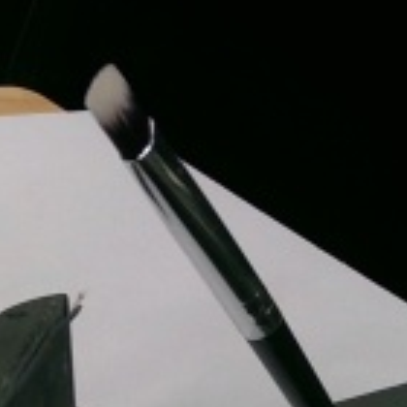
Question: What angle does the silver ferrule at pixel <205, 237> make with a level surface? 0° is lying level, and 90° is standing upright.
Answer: 42°.

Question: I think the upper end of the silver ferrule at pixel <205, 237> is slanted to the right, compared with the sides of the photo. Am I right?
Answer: No.

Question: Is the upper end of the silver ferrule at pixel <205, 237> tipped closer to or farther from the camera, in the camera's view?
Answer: Closer.

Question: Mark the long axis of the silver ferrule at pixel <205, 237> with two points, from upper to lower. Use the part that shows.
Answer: <139, 138> and <269, 333>

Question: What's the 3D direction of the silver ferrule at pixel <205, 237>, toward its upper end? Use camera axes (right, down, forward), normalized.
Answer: x=-0.45, y=-0.70, z=-0.55

